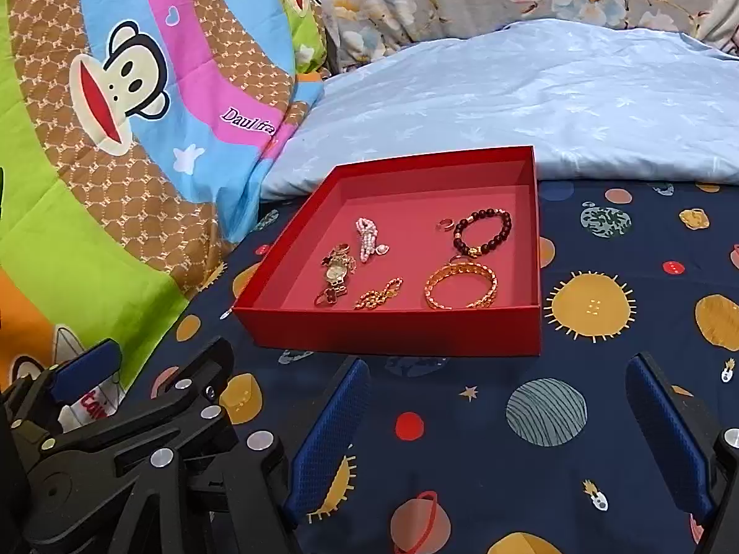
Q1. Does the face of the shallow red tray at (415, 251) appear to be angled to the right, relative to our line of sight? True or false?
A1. false

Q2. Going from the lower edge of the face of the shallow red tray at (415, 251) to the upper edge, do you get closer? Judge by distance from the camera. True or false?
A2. false

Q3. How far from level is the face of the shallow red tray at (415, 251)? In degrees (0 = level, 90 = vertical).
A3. 0 degrees

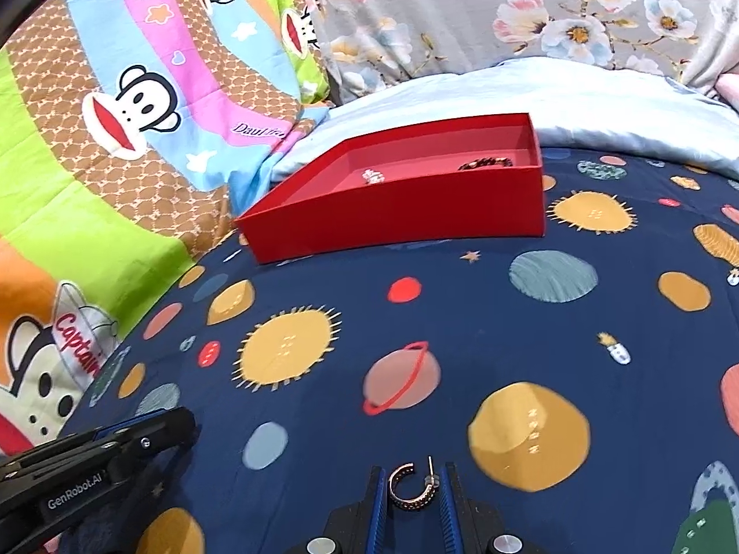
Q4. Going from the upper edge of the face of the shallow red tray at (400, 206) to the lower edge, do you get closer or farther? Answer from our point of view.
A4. farther

